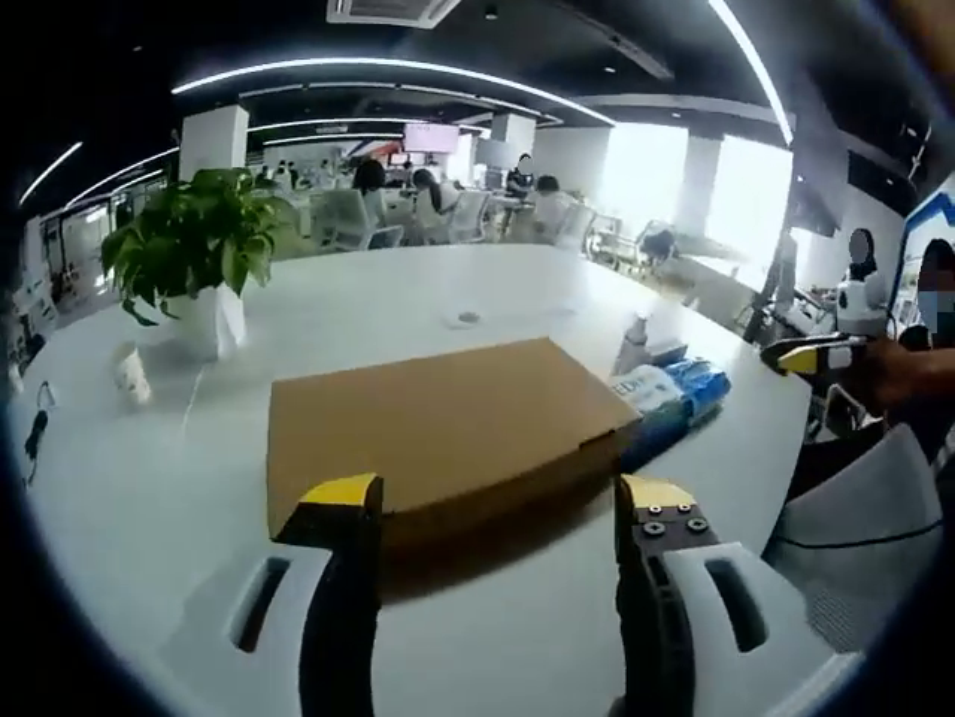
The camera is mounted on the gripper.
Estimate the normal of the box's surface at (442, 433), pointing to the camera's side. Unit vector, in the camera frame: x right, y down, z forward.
[0.08, -0.83, -0.55]
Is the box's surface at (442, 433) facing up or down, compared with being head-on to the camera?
up
